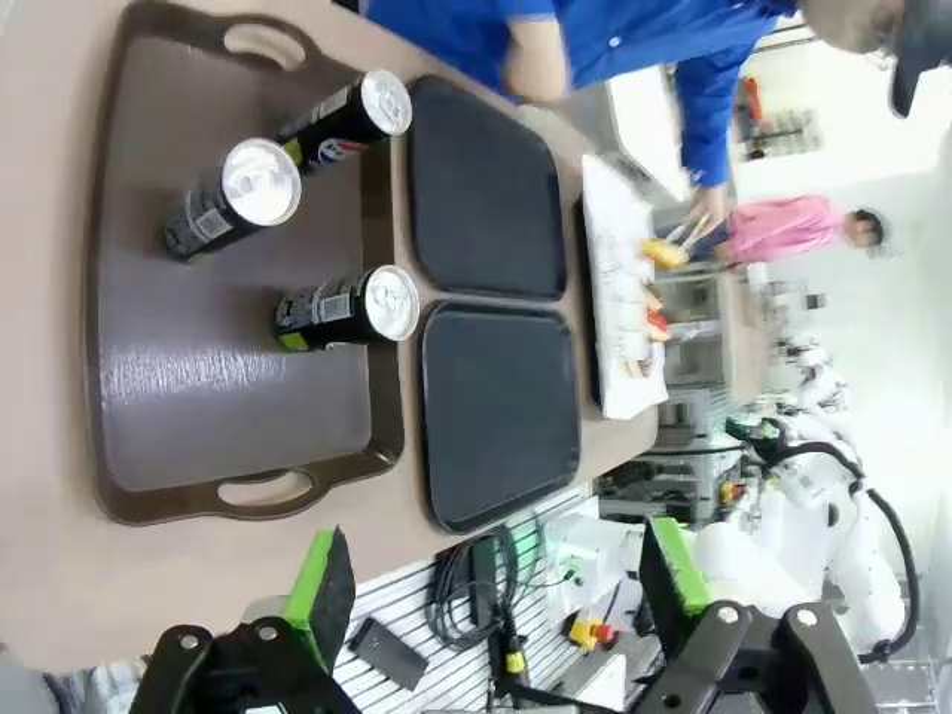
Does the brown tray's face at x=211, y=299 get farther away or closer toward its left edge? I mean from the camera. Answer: closer
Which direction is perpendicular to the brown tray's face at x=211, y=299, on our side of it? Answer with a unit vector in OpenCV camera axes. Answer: [0.79, -0.05, -0.61]
